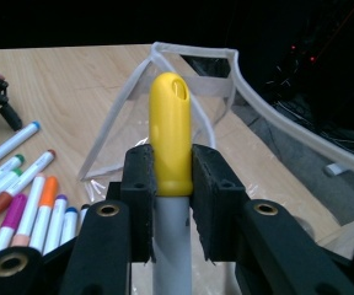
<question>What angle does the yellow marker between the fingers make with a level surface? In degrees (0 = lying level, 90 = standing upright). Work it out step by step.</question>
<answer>Ends: upper column 168, row 72; lower column 174, row 196
Axis, lower to upper (right, down, forward): (-0.05, -0.98, 0.21)
Up: (0.31, -0.66, -0.69)
Result: 29 degrees.</answer>
